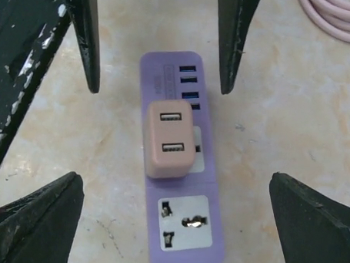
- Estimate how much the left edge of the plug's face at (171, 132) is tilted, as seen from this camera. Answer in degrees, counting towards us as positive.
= 5
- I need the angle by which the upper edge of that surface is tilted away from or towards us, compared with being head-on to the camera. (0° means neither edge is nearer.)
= 17° away from us
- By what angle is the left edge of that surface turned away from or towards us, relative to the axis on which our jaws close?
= 7° towards us
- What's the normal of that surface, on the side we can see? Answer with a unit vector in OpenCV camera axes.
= (0.09, -0.29, -0.95)
